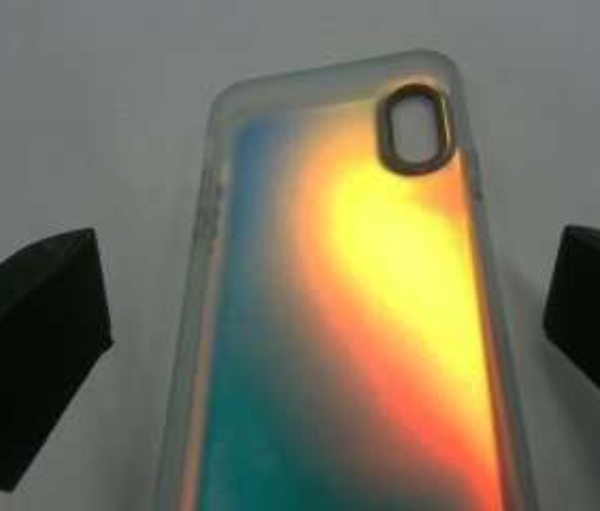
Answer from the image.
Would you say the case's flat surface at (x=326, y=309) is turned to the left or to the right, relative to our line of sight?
to the left
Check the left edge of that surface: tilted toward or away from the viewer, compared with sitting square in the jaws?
away from the viewer
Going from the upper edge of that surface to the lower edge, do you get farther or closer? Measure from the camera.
closer
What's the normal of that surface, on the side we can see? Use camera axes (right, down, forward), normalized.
(-0.20, -0.46, -0.86)
